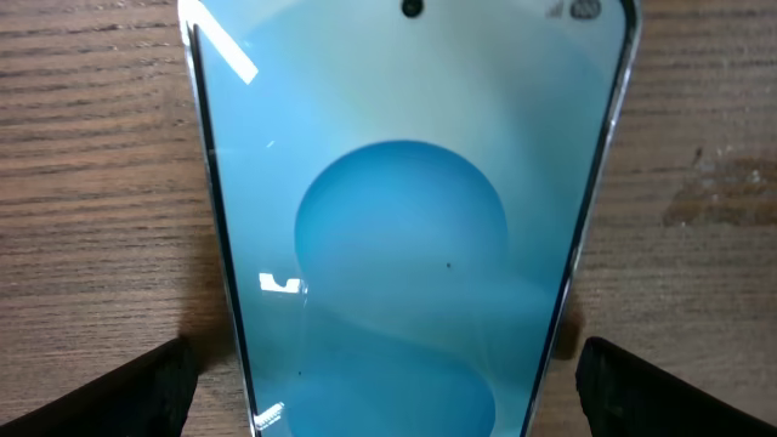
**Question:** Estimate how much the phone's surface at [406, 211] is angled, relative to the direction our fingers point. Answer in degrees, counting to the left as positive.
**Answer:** -2

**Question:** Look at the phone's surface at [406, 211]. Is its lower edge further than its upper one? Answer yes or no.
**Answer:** Yes.

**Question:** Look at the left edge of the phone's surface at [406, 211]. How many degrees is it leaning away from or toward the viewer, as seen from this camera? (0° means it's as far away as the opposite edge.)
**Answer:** 5 degrees toward the viewer.

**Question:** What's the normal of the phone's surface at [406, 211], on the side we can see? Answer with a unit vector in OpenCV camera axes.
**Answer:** [0.04, 0.40, -0.91]

